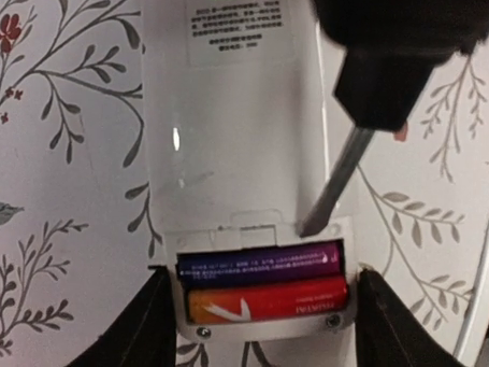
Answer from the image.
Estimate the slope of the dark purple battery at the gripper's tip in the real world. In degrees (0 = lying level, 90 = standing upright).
3 degrees
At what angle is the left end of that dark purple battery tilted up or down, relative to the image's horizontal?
Down by 6 degrees
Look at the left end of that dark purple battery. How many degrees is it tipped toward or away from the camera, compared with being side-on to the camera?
Away from the camera by 1 degree
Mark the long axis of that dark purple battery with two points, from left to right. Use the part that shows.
(176, 273) and (342, 256)
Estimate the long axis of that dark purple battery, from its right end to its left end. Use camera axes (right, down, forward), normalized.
[-0.99, 0.10, 0.03]
